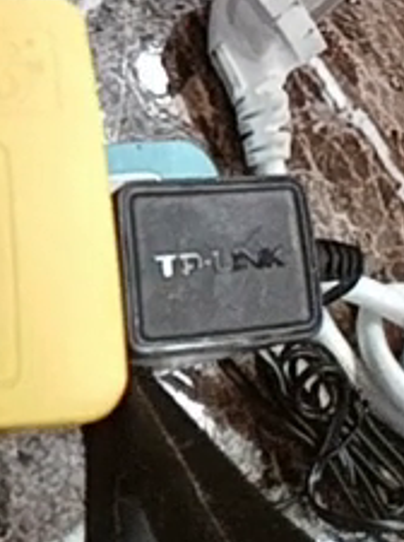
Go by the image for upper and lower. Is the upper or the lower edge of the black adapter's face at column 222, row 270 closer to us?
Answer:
Lower.
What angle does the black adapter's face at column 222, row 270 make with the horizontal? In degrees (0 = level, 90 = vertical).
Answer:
1 degree.
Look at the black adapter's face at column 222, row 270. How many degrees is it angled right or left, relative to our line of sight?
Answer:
Right by 29 degrees.
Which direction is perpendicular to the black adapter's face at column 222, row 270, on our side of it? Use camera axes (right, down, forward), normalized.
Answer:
x=0.46, y=-0.18, z=-0.87
